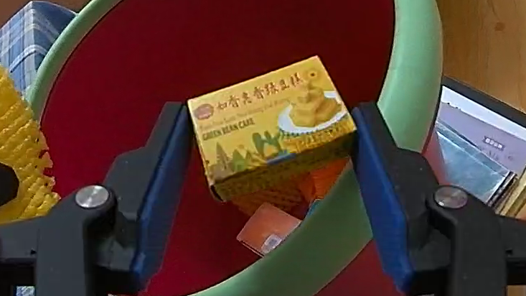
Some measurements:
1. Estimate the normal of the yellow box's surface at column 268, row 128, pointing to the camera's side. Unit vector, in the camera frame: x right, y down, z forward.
x=-0.14, y=-0.33, z=-0.93
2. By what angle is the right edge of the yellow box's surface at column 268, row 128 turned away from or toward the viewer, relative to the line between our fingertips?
Toward by 8°
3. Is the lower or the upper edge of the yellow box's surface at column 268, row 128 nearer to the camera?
Lower
